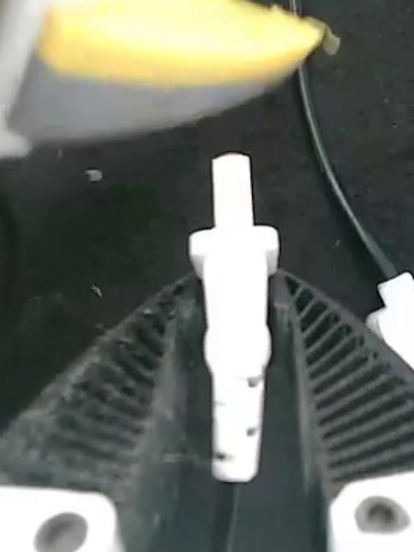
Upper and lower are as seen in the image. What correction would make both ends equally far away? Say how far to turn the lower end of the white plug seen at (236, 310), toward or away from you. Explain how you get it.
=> Ends: lower (241, 481); upper (232, 154)
Axis, upper to lower (right, down, forward): (0.01, 0.93, -0.37)
Result: turn it away from me by 20 degrees
